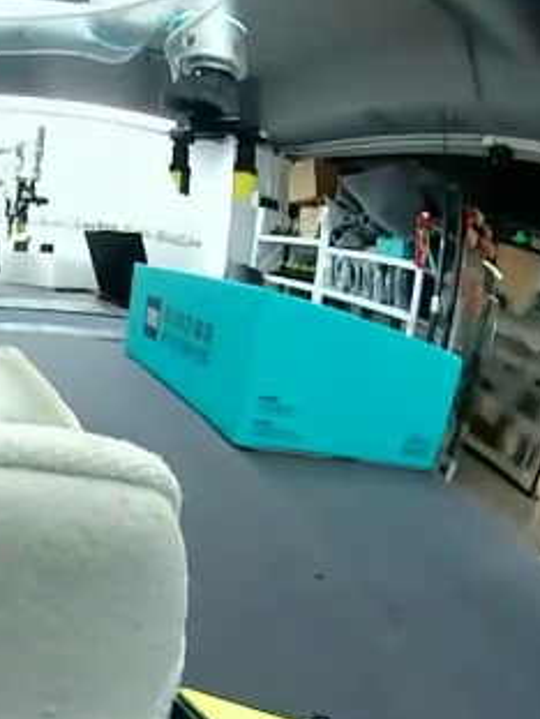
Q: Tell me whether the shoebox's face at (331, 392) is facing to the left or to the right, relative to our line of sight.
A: Right.
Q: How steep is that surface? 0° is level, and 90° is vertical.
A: 89°.
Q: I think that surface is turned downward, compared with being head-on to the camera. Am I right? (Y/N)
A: Y
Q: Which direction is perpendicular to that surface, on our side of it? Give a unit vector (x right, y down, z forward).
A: [0.52, 0.25, -0.82]
